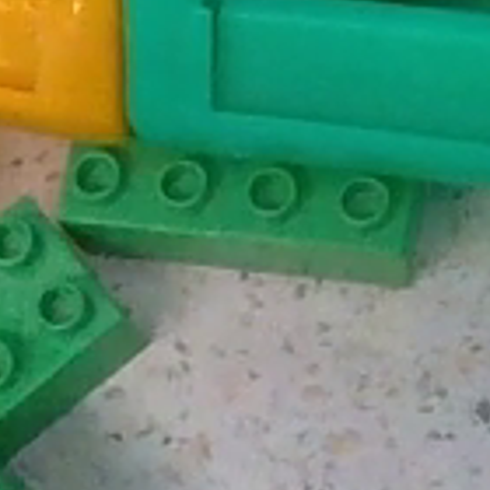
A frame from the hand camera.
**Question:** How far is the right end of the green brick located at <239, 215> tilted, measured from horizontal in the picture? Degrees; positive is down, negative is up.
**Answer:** 6

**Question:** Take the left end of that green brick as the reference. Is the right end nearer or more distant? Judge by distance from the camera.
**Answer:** nearer

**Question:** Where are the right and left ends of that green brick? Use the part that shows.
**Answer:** <417, 235> and <62, 196>

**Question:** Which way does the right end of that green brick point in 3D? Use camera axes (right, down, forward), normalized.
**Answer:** [0.97, 0.11, -0.22]

